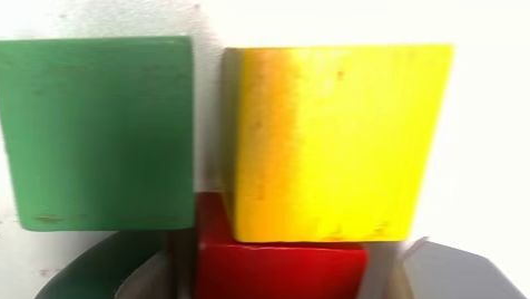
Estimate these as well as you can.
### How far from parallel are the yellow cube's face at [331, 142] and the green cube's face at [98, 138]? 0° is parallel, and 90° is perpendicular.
4 degrees.

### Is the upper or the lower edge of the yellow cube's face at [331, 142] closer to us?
Upper.

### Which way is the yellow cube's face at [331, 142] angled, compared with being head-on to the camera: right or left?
Right.

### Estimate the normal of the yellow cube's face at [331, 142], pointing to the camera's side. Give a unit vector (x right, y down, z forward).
[0.14, 0.19, -0.97]

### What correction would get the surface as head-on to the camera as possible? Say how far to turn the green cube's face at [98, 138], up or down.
Turn it 10 degrees up.

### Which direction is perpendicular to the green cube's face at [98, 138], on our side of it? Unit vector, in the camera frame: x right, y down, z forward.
[0.20, 0.20, -0.96]

